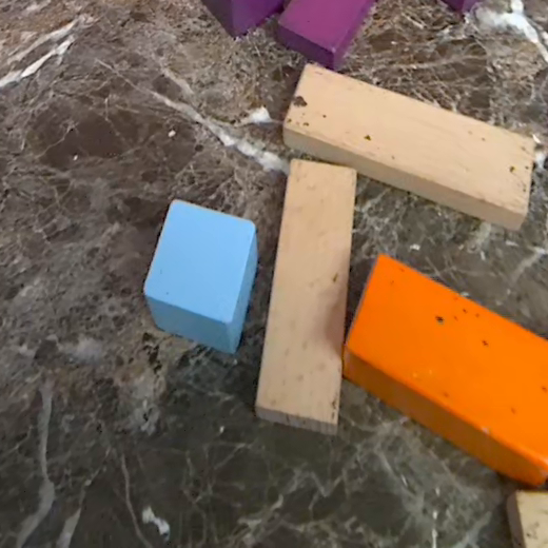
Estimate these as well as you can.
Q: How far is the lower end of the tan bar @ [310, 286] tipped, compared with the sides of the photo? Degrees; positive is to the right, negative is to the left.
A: -5
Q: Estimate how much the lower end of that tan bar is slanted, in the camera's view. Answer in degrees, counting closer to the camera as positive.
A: 19
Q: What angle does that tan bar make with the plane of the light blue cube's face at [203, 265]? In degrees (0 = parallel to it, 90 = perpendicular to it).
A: 2 degrees
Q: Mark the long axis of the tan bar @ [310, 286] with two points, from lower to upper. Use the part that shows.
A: [299, 428] and [320, 162]
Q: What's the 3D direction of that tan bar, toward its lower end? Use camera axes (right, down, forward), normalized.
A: (-0.14, 0.93, -0.33)
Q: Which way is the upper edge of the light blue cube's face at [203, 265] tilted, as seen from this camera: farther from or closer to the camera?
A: farther
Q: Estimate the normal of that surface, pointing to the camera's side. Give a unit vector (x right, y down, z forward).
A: (-0.01, -0.31, -0.95)
